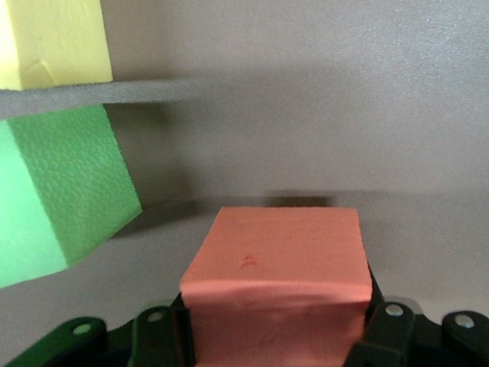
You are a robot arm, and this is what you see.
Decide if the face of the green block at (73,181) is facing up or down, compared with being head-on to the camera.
up
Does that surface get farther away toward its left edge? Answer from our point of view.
no
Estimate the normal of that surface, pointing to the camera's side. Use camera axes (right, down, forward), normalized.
[0.94, -0.24, -0.26]
